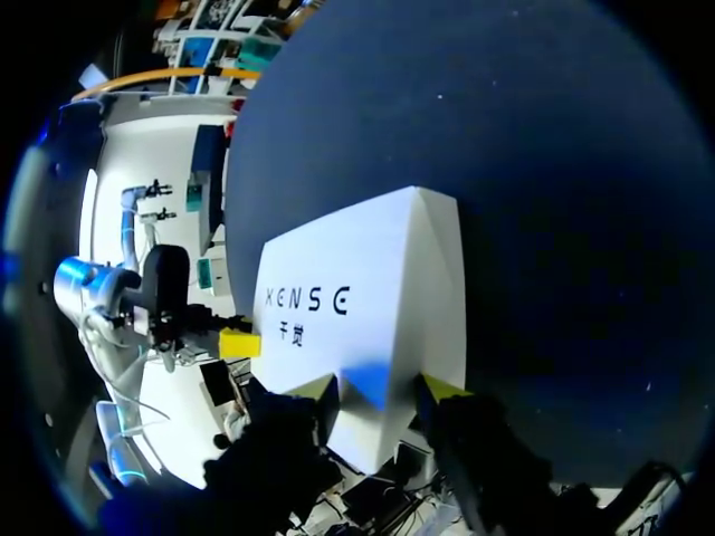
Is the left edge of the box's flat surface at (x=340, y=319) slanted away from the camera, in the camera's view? yes
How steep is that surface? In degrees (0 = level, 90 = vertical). 15 deg
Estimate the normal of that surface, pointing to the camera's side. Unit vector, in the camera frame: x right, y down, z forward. x=-0.73, y=-0.16, z=-0.67
